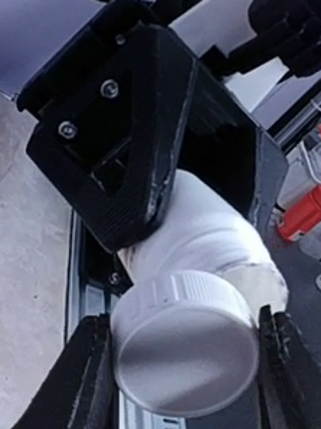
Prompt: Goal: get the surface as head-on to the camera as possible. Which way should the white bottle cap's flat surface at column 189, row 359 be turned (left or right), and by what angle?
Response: Turn it 4° left.

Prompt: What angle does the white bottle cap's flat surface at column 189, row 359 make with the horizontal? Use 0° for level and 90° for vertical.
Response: 74°.

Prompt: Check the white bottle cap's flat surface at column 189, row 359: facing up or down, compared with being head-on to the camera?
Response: Down.

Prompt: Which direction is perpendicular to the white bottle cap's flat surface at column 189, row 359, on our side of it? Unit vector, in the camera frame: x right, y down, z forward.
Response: (0.00, 0.39, -0.92)

